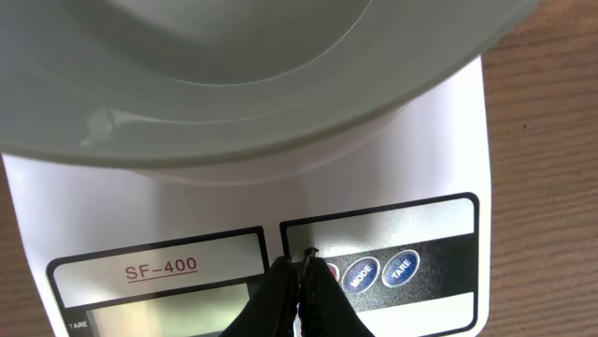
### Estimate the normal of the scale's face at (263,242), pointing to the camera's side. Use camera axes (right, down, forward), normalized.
(0.09, 0.19, -0.98)

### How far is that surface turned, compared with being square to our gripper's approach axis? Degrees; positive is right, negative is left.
6

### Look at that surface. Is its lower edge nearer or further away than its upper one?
Further away

